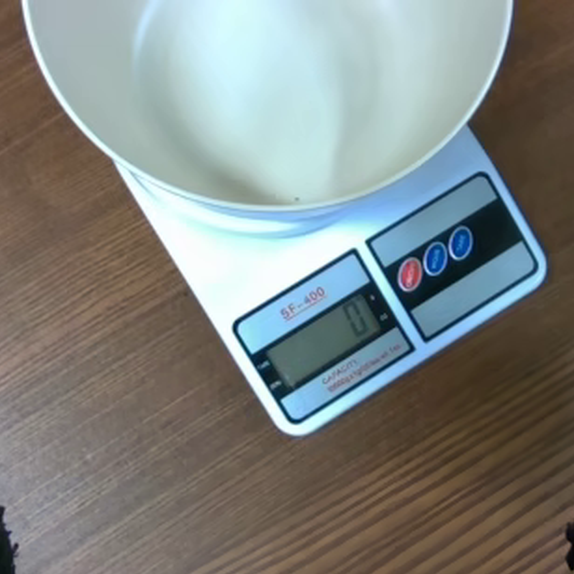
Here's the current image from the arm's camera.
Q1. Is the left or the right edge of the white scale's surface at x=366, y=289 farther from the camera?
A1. right

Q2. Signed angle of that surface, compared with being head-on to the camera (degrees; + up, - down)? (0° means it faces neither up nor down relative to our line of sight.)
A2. 3

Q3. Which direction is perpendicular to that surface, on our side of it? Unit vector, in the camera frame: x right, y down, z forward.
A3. (0.07, -0.06, -1.00)

